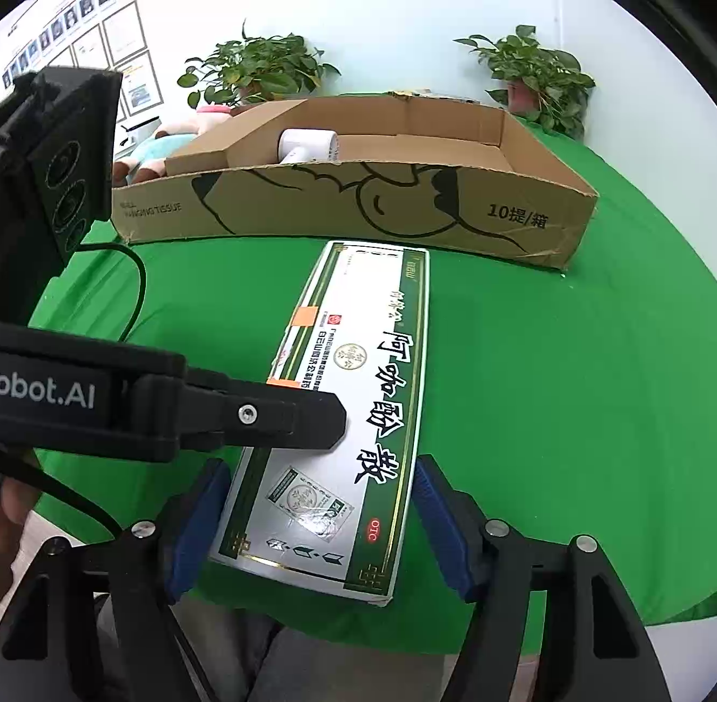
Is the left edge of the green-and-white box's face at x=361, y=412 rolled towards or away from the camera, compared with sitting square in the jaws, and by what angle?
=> away from the camera by 4 deg
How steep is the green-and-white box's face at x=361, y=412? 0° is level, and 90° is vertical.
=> 2 deg
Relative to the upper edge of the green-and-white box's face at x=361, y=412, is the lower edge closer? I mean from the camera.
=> yes
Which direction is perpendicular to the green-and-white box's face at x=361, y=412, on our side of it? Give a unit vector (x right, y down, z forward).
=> [0.02, -0.62, -0.78]
